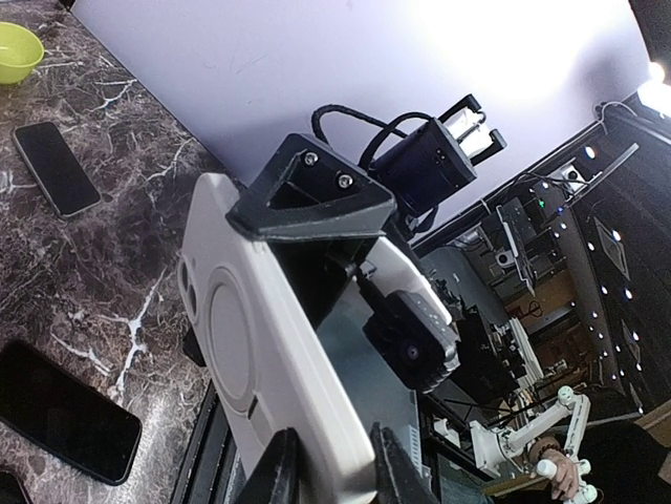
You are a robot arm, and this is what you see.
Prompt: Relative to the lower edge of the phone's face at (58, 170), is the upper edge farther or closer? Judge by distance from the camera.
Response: farther

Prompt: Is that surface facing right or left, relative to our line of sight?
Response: right

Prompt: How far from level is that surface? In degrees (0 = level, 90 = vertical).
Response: 1°

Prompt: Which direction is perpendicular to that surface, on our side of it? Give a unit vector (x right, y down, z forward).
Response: x=0.77, y=-0.50, z=-0.40

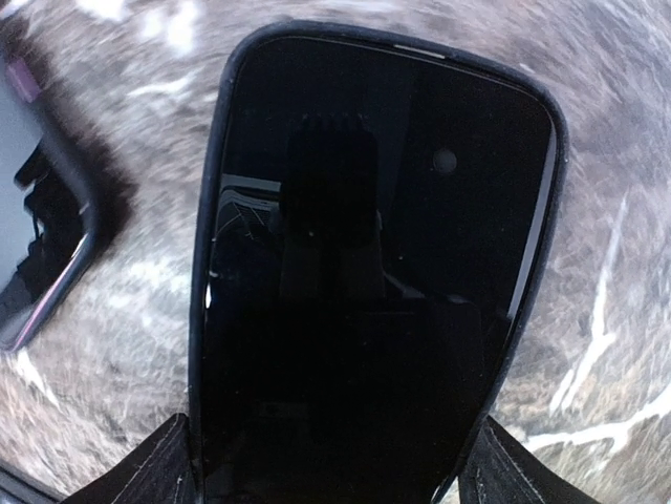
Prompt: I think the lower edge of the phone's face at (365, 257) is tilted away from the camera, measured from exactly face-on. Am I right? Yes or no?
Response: yes

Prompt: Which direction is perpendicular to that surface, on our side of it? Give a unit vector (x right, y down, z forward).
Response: x=0.01, y=0.22, z=-0.98

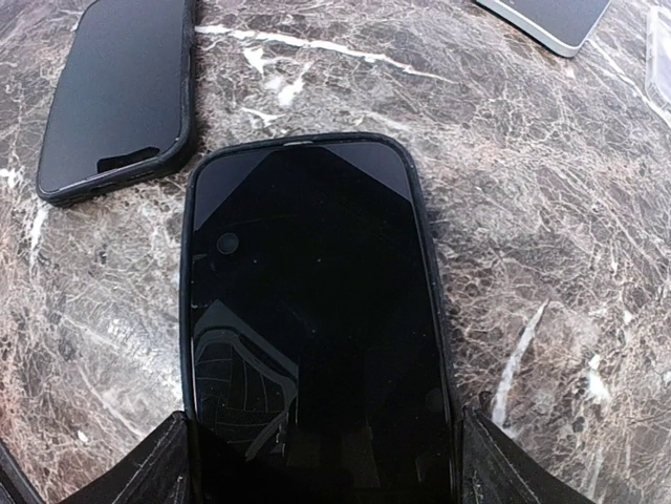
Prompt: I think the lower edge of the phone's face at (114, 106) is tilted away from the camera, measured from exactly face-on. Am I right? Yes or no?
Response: no

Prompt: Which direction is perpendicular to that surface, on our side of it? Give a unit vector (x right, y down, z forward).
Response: x=0.02, y=-0.29, z=-0.96

